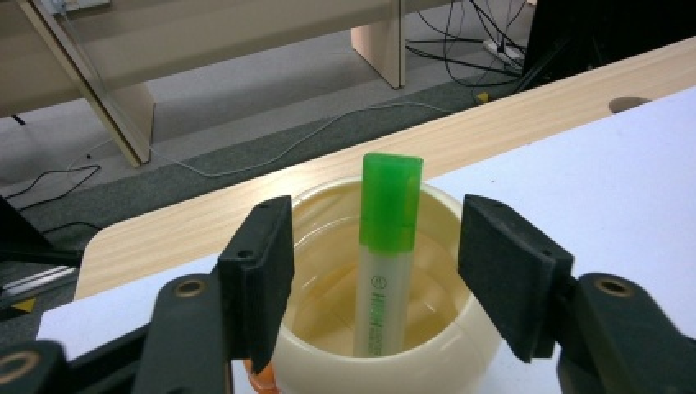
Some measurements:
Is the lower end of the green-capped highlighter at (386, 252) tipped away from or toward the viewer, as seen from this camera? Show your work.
Ends: lower (376, 358); upper (394, 154)
Axis, upper to lower (right, down, forward): (-0.04, 0.94, 0.33)
Result: Away from the viewer.
